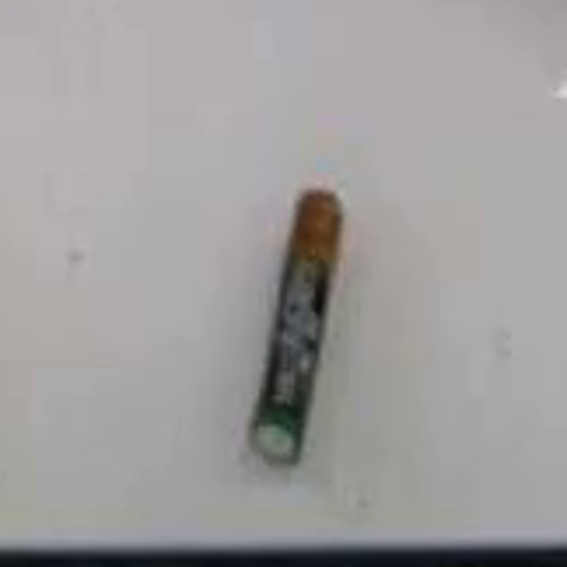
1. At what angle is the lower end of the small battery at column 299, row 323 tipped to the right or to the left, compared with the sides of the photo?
left by 11 degrees
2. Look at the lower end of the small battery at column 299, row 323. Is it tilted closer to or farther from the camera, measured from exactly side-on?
closer
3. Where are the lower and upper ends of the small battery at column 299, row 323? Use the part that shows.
column 273, row 463 and column 324, row 189
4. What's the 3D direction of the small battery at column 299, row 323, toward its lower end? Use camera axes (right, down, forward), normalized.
x=-0.23, y=0.80, z=-0.55
